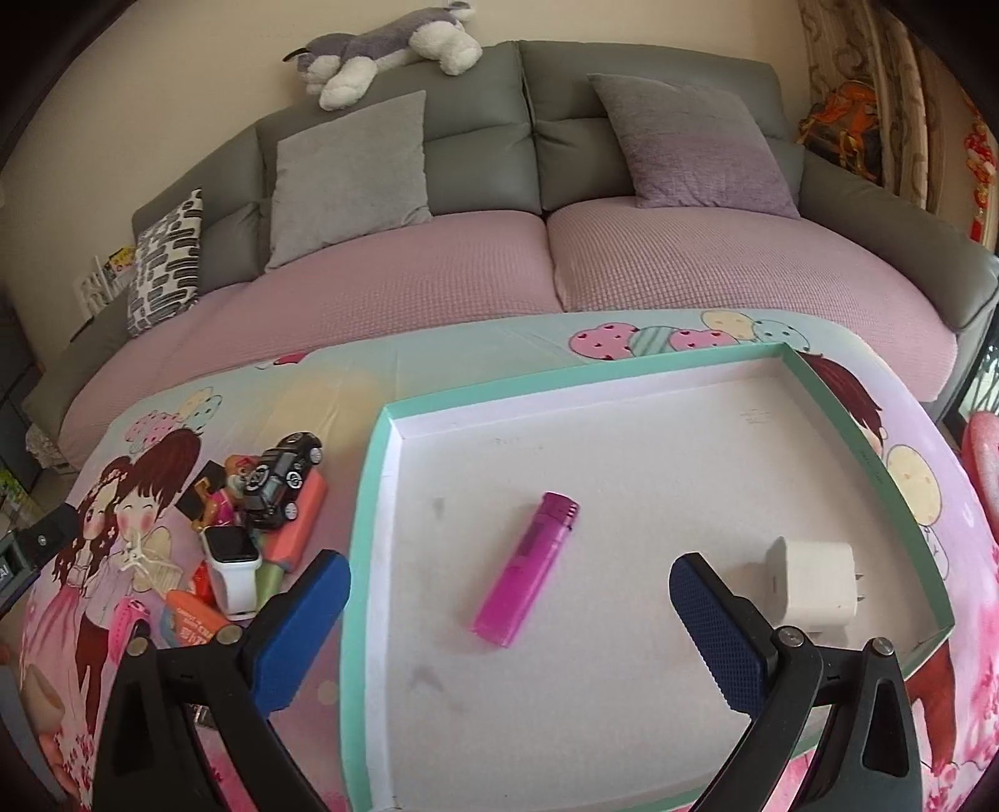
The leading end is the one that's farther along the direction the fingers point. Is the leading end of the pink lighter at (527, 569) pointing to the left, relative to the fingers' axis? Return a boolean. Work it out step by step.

Ends: upper (564, 496); lower (488, 641)
Axis, lower to upper (right, down, forward): (0.47, -0.68, 0.56)
Fingers: (0.02, -0.17, 0.99)
Result: false

